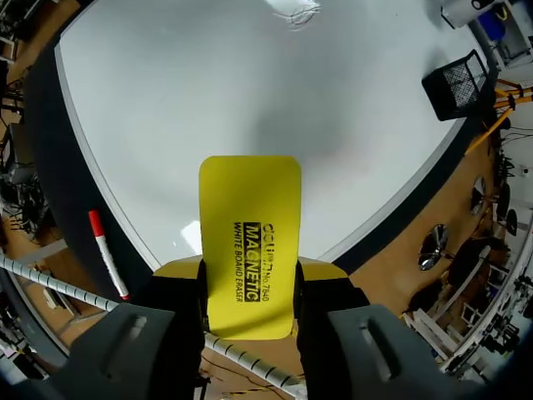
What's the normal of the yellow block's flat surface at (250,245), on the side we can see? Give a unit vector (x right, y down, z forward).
x=0.12, y=0.09, z=-0.99
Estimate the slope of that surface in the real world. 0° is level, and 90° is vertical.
7 deg
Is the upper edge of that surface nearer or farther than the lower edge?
nearer
